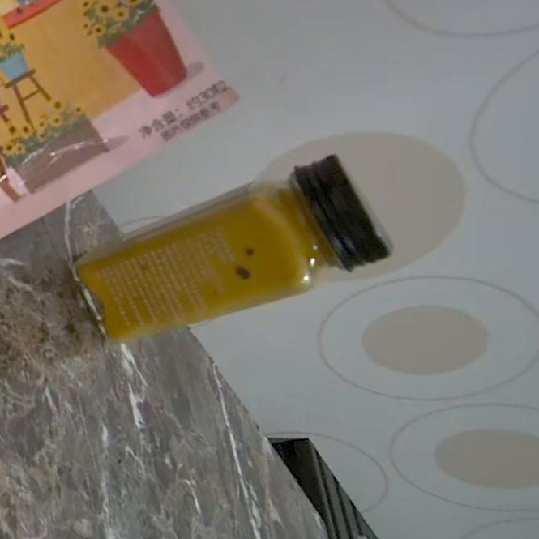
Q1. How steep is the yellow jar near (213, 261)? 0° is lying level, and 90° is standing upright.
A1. 88 degrees

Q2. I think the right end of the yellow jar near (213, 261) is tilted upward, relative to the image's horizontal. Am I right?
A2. yes

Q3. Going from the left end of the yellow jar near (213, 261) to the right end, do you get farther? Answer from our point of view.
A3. no

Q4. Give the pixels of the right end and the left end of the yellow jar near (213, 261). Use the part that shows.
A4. (367, 204) and (92, 306)

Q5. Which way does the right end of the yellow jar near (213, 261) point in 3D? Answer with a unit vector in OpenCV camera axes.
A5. [0.91, -0.40, -0.12]

